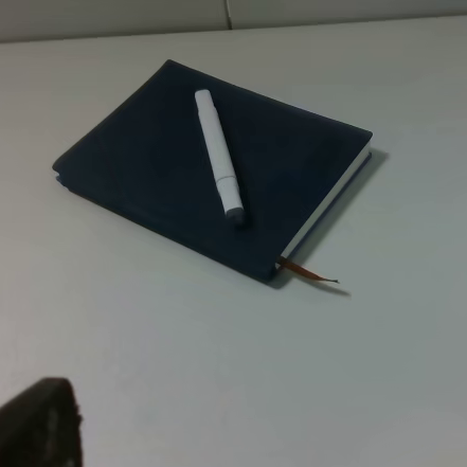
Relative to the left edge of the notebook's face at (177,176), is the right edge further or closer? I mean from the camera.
closer
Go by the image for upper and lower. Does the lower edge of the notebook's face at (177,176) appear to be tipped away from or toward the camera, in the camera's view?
toward
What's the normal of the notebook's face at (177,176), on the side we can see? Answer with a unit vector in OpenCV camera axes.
(-0.14, -0.64, -0.76)
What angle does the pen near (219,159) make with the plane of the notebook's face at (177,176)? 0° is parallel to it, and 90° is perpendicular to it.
1°
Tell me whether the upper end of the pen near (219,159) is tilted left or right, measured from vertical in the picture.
left
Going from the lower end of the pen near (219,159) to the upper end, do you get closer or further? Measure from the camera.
further
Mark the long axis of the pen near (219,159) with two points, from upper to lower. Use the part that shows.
(201,89) and (237,225)
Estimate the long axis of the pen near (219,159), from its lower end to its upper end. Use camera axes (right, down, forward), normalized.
(-0.18, -0.73, 0.66)
